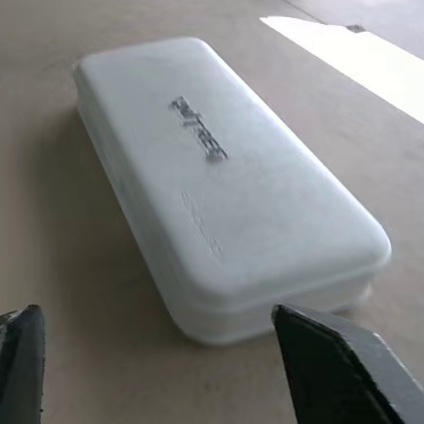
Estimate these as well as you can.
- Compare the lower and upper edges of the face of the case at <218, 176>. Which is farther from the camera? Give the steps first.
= Normal (right, down, forward): x=0.09, y=-0.71, z=-0.70
Result: Upper.
